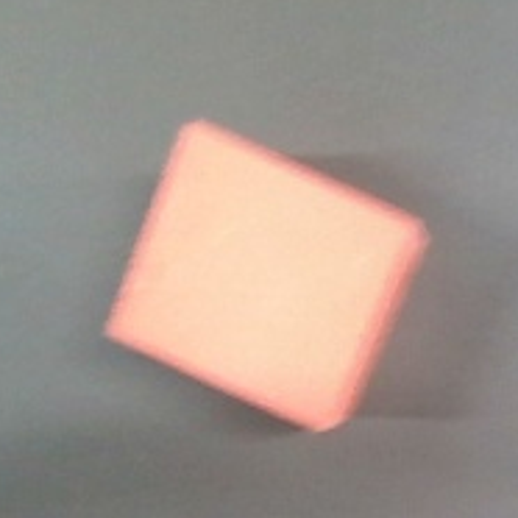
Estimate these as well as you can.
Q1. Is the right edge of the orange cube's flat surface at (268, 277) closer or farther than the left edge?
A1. closer

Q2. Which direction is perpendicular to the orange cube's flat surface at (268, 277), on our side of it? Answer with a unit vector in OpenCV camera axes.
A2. x=-0.19, y=-0.04, z=-0.98

